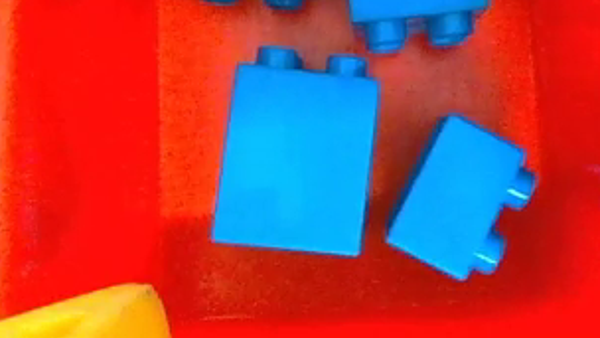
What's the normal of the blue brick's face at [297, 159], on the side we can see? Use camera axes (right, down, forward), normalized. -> (-0.10, 0.04, -0.99)
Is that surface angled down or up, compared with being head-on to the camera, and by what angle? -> 2° down
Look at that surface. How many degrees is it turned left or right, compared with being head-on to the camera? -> 6° left
